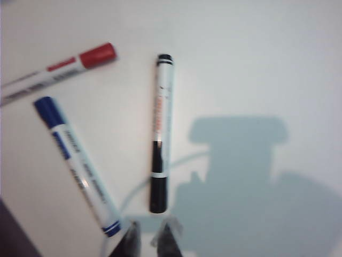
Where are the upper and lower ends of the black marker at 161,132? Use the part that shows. 164,54 and 158,212
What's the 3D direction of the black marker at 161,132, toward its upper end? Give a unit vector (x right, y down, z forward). (0.04, -1.00, 0.08)
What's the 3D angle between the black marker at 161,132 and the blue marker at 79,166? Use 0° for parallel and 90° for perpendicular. 32 degrees.
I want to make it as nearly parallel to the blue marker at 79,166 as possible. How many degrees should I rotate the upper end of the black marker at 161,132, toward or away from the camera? Turn it away from the camera by 2 degrees.
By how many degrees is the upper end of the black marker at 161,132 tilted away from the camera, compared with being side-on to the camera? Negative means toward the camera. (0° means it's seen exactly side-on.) 4
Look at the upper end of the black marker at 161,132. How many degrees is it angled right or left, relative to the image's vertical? Right by 2 degrees.
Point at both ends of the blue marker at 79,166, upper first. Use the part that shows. 42,97 and 115,233
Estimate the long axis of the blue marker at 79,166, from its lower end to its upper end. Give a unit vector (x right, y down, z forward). (-0.50, -0.86, 0.09)
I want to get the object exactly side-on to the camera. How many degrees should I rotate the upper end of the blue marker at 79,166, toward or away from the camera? Turn it toward the camera by 8 degrees.
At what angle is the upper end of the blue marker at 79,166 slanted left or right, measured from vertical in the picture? Left by 28 degrees.
